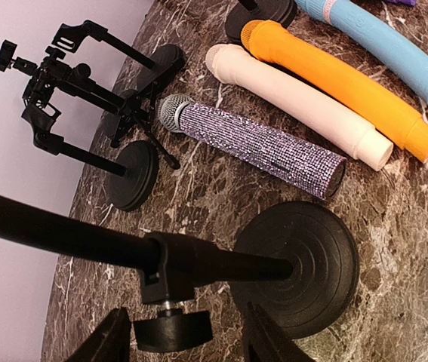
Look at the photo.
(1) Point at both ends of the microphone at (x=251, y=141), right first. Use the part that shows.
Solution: (x=340, y=184) and (x=160, y=105)
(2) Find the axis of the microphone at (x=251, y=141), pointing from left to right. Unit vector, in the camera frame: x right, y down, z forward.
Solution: x=0.65, y=0.42, z=-0.63
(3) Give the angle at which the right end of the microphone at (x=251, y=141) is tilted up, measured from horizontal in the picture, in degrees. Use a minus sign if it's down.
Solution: -24
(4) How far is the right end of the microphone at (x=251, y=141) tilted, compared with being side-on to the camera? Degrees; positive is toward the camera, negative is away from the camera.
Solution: 42
